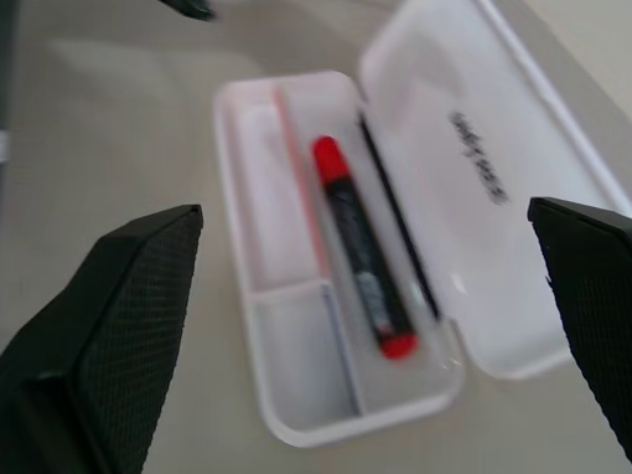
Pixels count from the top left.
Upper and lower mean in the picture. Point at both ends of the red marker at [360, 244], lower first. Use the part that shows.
[402, 357] and [320, 138]

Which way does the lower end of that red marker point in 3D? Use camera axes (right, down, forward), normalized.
x=0.28, y=0.85, z=-0.45

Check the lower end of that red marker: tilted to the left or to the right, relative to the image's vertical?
Right

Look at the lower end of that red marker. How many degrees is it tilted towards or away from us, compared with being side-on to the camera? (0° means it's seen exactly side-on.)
Towards by 26°

